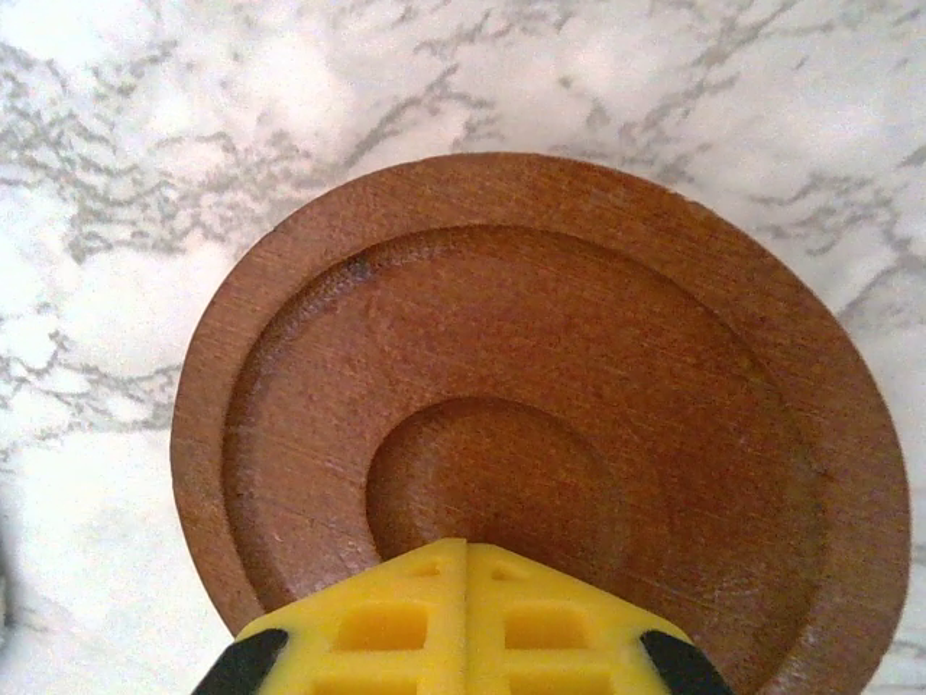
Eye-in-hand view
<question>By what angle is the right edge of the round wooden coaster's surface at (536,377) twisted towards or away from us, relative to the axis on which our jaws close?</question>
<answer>12 degrees towards</answer>
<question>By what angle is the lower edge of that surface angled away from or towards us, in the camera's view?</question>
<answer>20 degrees away</answer>
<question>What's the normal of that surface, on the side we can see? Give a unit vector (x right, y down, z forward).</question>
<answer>[-0.22, 0.29, -0.93]</answer>
